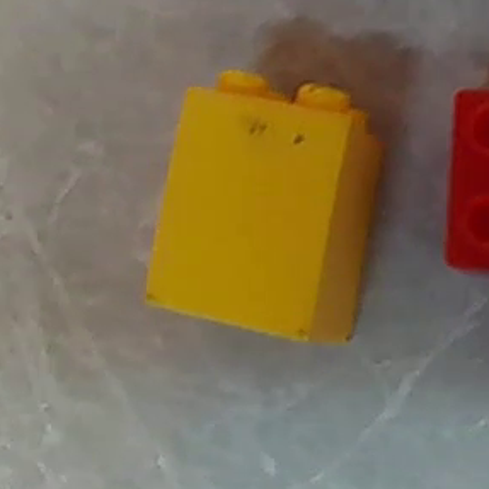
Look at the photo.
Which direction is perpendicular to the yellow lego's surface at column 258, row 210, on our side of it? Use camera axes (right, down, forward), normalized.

x=-0.33, y=-0.08, z=-0.94

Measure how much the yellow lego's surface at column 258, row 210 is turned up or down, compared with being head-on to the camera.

7 deg up.

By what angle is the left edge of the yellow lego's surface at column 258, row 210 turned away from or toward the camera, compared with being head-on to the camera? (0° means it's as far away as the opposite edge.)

19 deg away.

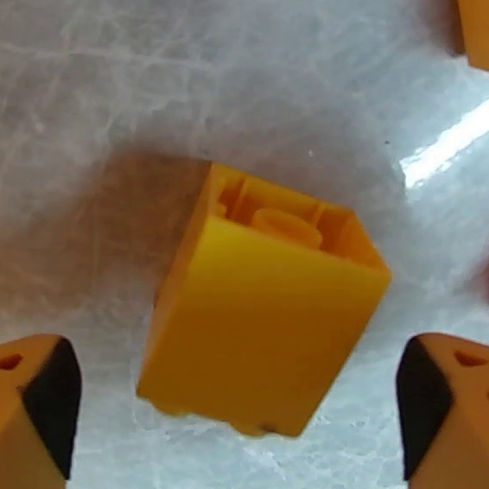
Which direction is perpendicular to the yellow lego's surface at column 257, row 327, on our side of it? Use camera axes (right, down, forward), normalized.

x=0.03, y=0.41, z=-0.91

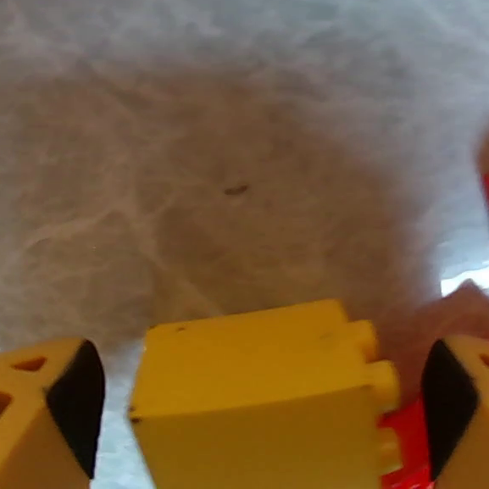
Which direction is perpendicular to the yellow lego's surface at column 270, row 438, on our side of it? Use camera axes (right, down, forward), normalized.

x=-0.01, y=0.30, z=-0.95

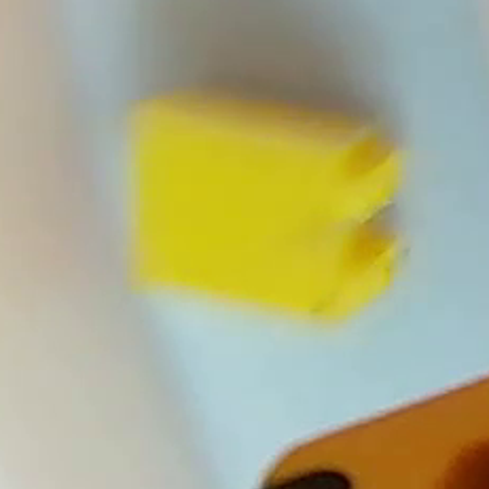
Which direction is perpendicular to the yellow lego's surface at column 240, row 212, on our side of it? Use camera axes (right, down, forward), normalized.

x=-0.30, y=0.26, z=-0.92

